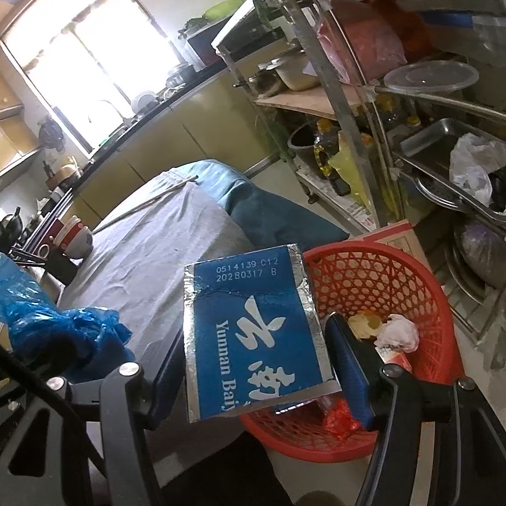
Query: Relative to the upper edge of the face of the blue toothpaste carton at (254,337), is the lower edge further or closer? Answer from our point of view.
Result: Closer
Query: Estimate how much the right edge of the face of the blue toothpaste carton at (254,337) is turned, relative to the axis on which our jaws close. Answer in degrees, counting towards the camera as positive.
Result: 3
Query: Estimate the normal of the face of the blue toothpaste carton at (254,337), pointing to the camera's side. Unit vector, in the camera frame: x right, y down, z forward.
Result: [-0.06, -0.65, -0.76]
